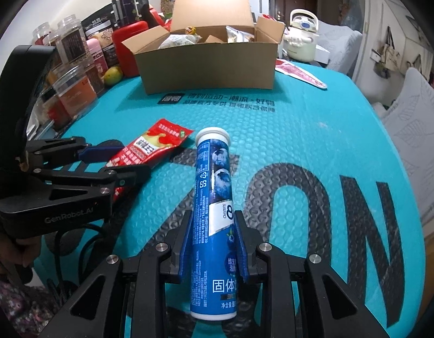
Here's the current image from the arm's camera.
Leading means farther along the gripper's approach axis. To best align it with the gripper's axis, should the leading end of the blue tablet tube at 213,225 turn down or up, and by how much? Turn it 40 deg down
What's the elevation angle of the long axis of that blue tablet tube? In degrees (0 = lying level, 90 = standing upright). 2 deg
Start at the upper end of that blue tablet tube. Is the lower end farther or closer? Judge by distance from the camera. Closer
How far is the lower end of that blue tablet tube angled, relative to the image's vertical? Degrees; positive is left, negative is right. -1
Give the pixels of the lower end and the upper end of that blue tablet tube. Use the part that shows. 215,321 and 212,126
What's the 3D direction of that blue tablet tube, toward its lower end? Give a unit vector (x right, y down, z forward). x=0.03, y=0.82, z=-0.58
